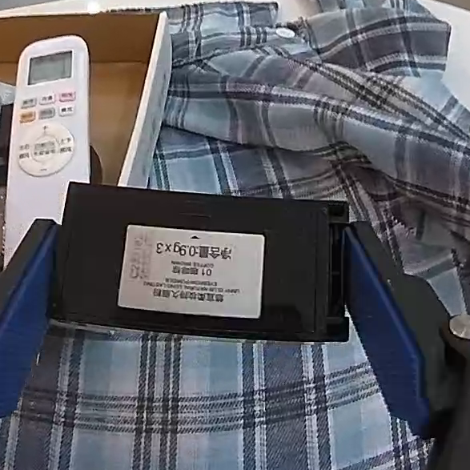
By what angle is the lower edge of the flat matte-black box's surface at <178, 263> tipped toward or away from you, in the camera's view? toward me by 9°
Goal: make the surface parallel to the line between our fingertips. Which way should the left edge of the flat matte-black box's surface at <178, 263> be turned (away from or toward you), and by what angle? turn it toward me by 3°
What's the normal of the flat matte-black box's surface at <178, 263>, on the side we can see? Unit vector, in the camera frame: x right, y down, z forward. [0.02, -0.21, -0.98]
